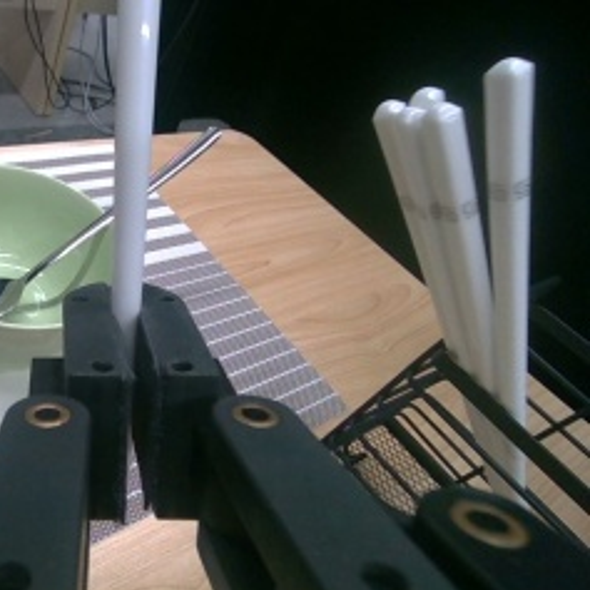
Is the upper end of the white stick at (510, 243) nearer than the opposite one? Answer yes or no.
Yes.
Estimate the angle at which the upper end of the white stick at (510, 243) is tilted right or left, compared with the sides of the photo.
1 deg left.
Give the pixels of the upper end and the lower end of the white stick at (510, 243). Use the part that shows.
(509, 59) and (512, 421)
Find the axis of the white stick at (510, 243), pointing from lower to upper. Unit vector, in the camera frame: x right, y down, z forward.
(-0.17, -0.82, -0.55)
